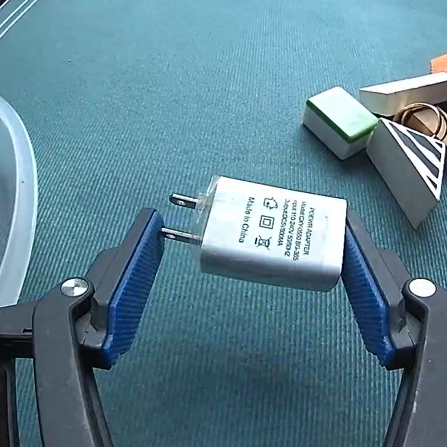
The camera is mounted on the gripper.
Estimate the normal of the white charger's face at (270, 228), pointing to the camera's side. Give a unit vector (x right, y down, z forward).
x=0.01, y=-0.36, z=-0.93

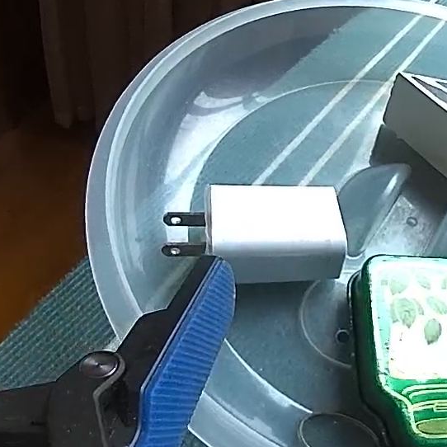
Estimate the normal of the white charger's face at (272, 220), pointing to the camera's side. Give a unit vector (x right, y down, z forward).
x=0.02, y=-0.60, z=-0.80

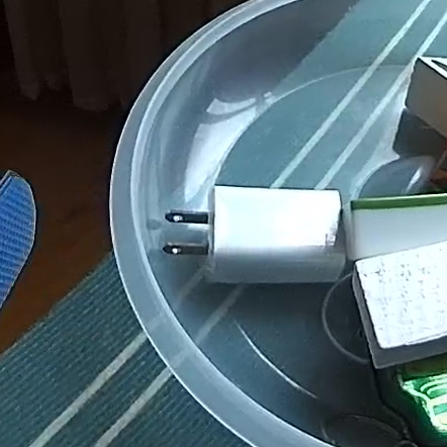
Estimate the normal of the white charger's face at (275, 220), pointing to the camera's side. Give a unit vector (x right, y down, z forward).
x=0.05, y=-0.53, z=-0.84

